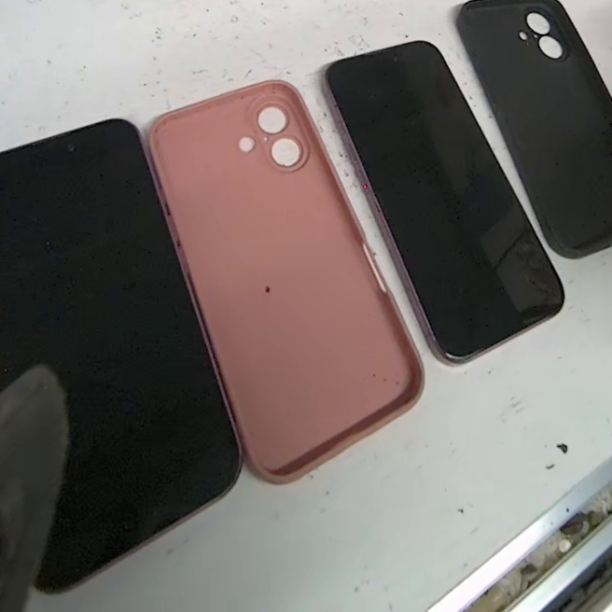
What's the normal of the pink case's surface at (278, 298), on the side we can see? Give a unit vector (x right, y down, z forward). x=0.15, y=-0.27, z=-0.95
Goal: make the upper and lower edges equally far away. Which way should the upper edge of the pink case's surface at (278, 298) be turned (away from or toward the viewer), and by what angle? turn it 16 degrees toward the viewer
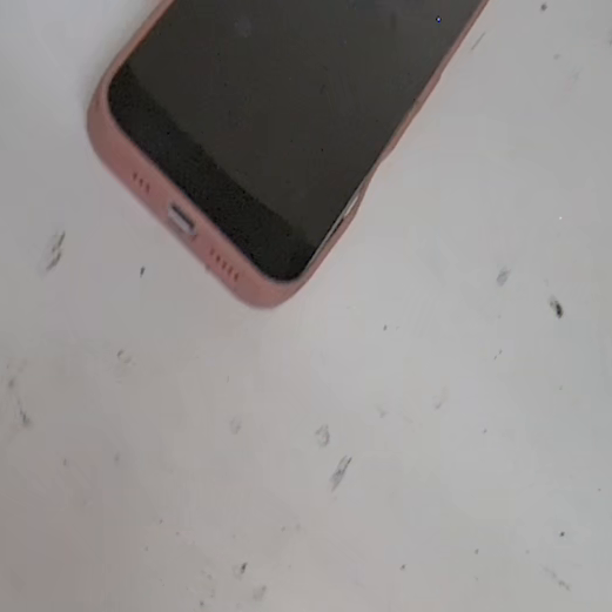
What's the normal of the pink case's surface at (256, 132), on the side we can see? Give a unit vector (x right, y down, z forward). x=0.58, y=-0.43, z=-0.70
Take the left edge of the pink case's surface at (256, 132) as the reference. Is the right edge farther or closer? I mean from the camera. farther
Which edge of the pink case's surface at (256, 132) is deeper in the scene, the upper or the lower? upper
